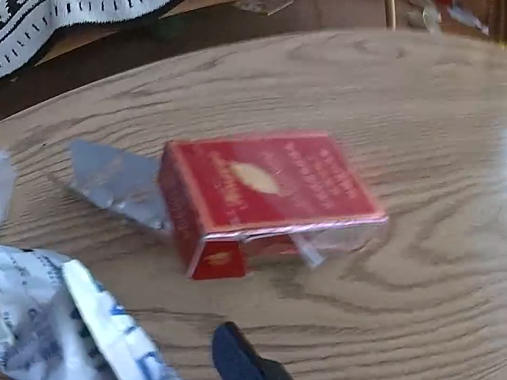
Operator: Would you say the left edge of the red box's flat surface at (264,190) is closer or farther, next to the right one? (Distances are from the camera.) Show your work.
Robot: Normal (right, down, forward): [0.28, -0.73, -0.63]
Result: closer
